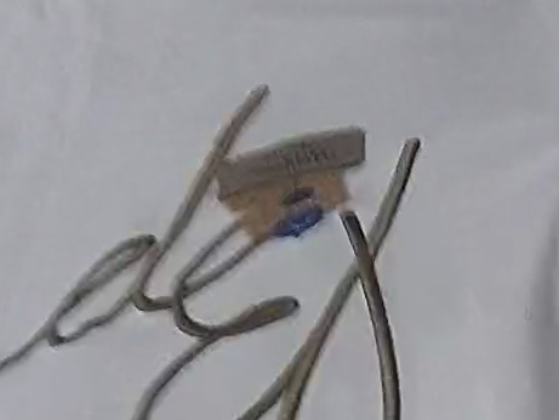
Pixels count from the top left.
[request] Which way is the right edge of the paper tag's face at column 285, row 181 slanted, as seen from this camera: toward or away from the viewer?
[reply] toward
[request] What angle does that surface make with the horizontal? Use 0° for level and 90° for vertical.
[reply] 1 degree
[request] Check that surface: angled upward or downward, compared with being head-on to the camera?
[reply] up
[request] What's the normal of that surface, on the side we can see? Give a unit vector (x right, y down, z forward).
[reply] [-0.36, -0.71, -0.60]
